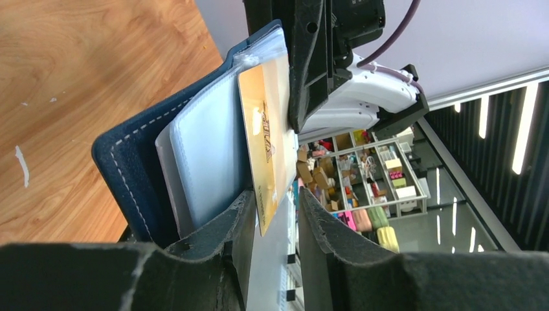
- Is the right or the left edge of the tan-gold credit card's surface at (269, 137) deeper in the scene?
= Right.
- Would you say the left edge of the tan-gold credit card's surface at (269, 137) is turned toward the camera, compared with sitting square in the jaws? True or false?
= True.
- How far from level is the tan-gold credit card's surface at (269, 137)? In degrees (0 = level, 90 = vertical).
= 14°.
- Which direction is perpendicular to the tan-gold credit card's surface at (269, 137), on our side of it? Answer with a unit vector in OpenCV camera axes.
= (0.94, -0.02, -0.33)
